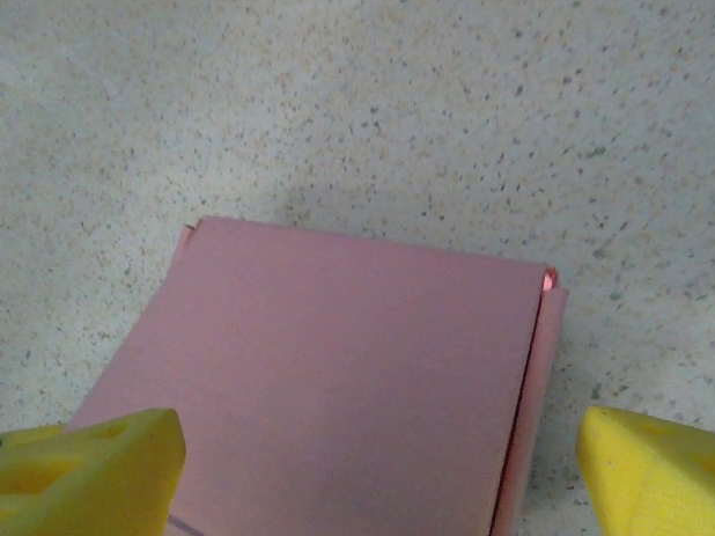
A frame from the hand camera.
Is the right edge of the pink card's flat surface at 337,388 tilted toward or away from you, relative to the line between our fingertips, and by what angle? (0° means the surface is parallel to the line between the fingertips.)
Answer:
17° toward
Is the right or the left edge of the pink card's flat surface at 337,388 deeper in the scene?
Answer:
Left
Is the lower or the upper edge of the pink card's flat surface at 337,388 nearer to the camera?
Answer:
Lower
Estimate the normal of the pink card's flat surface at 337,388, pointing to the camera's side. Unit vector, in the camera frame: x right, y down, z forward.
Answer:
x=-0.34, y=-0.42, z=-0.84
